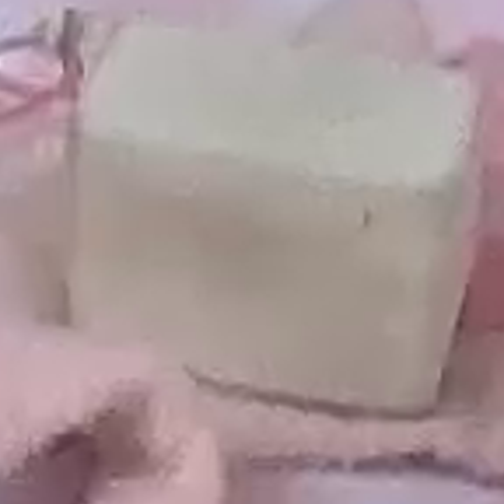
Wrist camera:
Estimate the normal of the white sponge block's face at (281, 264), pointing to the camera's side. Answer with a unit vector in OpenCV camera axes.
(-0.18, 0.48, -0.86)
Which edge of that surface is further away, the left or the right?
Left.
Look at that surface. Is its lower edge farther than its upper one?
Yep.
